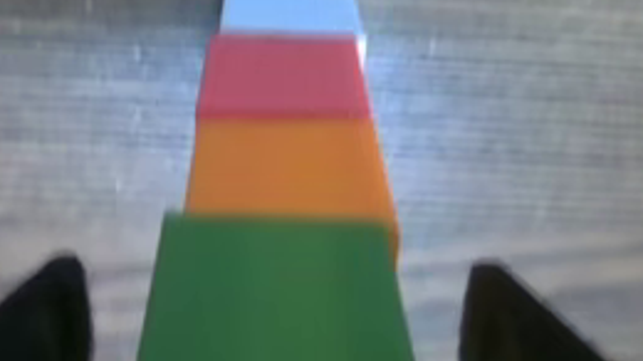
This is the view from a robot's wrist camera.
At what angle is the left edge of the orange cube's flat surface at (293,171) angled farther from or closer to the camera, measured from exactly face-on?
closer to the camera by 5°
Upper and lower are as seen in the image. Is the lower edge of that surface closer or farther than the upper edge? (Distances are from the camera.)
closer
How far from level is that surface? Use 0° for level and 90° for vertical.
89°
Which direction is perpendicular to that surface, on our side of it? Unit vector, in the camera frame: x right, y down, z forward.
[0.07, -0.83, -0.56]
